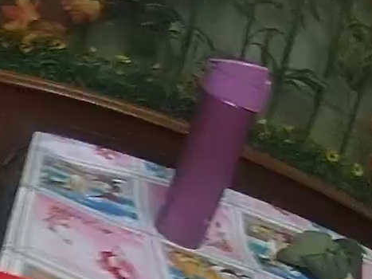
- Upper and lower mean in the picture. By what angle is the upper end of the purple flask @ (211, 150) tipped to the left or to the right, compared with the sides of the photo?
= right by 21 degrees
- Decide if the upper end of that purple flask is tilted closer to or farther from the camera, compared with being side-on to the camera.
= closer
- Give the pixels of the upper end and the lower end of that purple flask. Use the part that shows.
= (244, 57) and (174, 242)
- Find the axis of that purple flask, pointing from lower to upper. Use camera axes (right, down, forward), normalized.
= [0.36, -0.91, -0.18]
